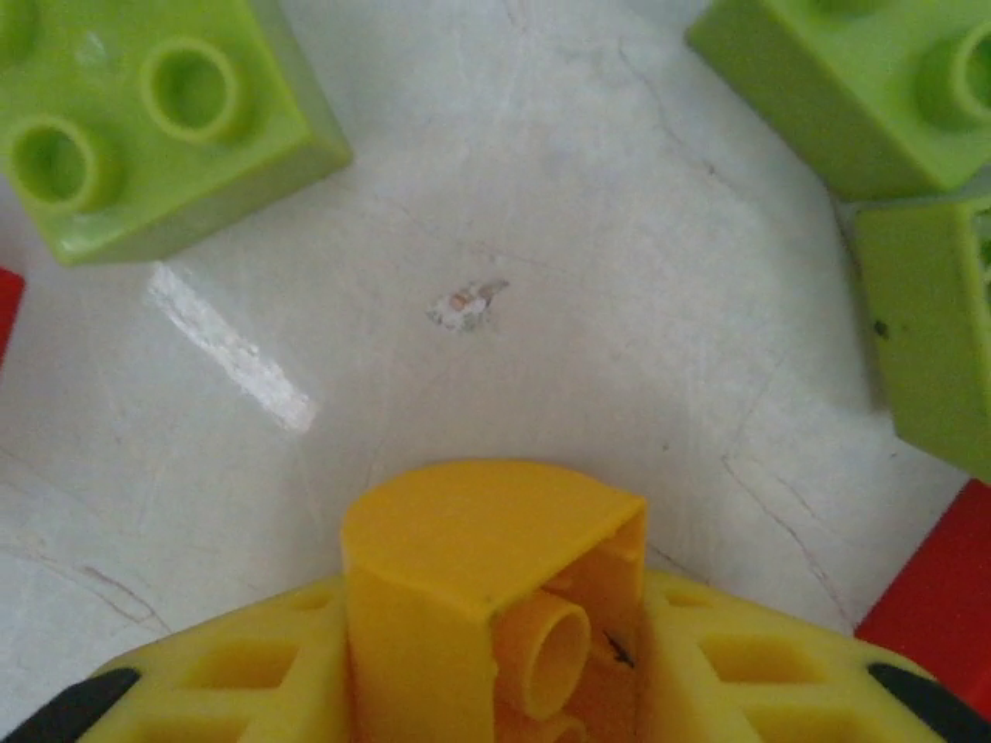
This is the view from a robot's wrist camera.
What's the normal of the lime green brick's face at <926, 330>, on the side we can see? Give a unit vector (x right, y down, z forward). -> [-0.95, 0.31, 0.02]
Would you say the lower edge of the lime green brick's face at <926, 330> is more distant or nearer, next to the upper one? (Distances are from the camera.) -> more distant
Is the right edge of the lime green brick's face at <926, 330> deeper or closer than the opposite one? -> closer
